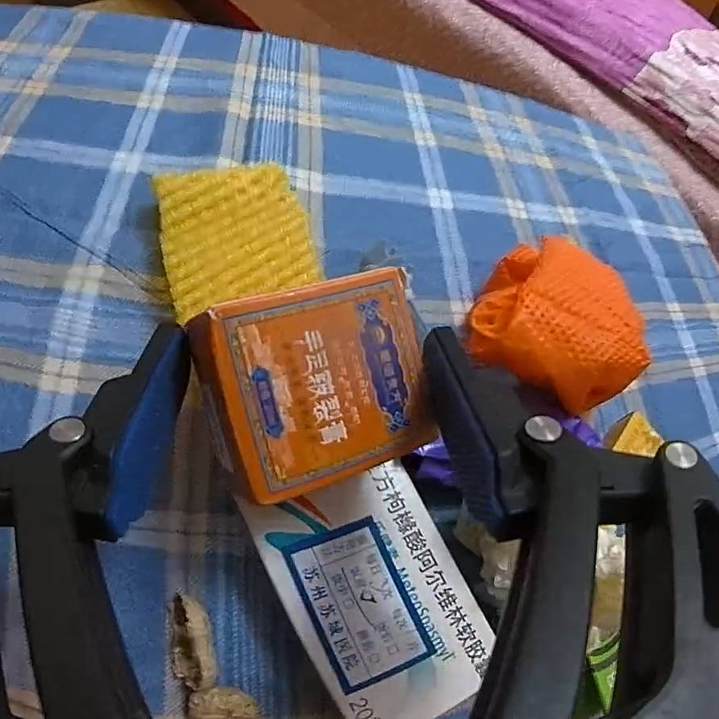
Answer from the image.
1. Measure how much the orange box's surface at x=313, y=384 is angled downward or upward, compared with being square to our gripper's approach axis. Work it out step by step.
Normal (right, down, forward): x=0.41, y=-0.06, z=-0.91
Fingers: x=-0.10, y=-0.54, z=0.83
Result: 36 degrees upward
